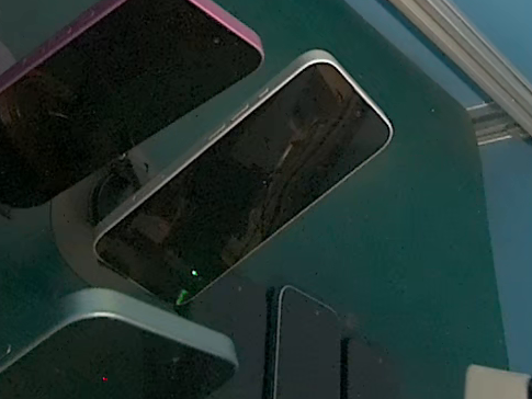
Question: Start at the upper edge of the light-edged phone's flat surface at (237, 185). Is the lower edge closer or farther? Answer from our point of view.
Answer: Farther.

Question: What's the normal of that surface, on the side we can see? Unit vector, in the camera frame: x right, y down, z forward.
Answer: [0.27, 0.71, -0.66]

